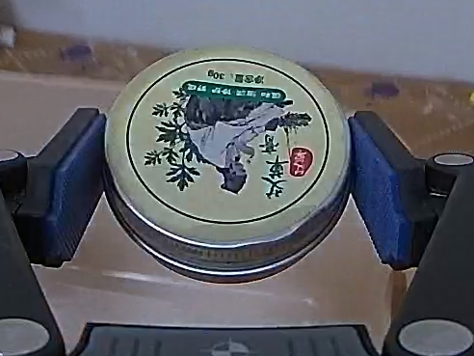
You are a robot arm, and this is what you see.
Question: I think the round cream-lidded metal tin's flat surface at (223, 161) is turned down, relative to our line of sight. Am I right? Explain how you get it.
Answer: Normal (right, down, forward): x=0.00, y=-0.52, z=-0.86
Result: nope

